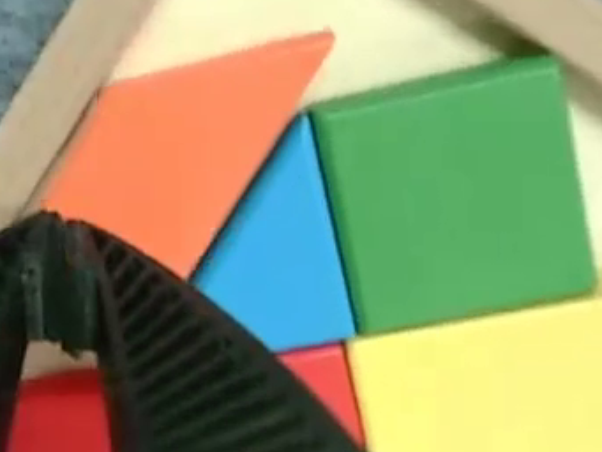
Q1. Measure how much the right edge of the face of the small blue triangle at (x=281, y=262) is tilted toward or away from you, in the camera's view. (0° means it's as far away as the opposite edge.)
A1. 6 deg away

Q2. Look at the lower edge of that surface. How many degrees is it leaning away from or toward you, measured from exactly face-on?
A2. 19 deg away

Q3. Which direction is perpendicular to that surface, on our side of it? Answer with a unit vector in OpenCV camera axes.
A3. x=0.13, y=0.28, z=-0.95

